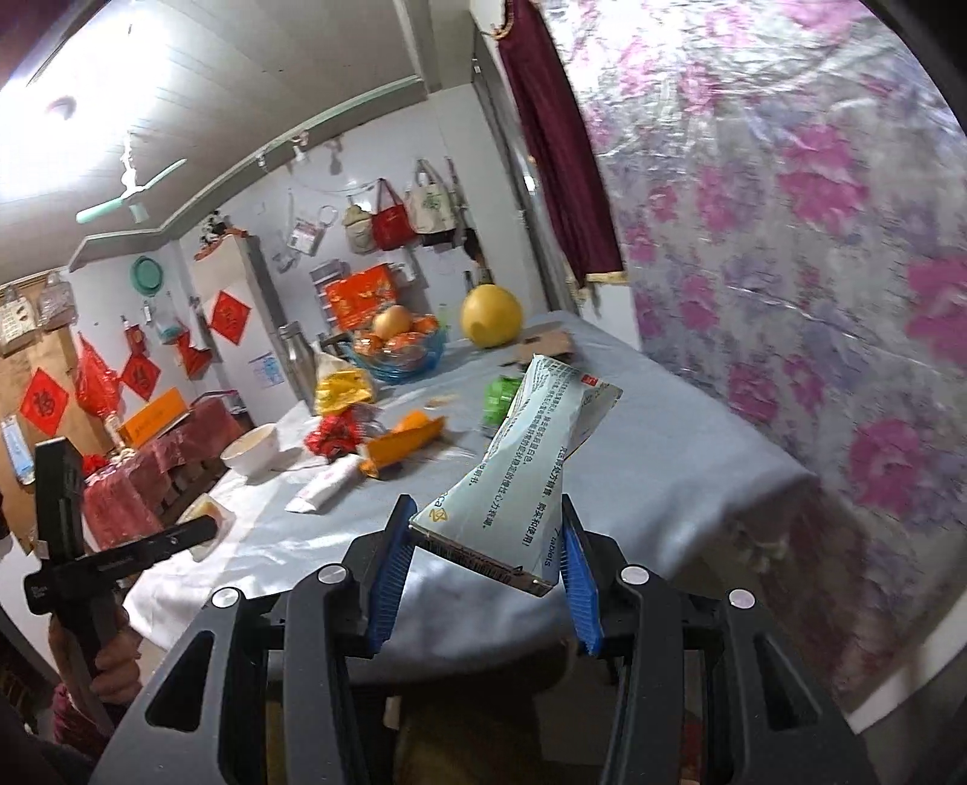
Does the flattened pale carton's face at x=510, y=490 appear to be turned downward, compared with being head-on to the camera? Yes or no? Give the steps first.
Normal (right, down, forward): [0.07, -0.70, -0.71]
Result: no
